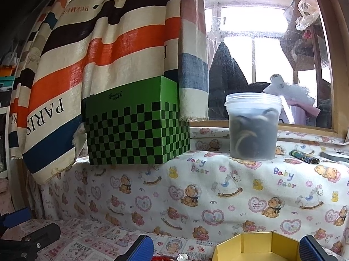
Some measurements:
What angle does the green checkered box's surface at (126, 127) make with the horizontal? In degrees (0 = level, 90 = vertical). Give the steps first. Normal (right, down, forward): (-0.38, 0.06, -0.92)
Up: (-0.04, -1.00, 0.01)
Result: 87 deg.
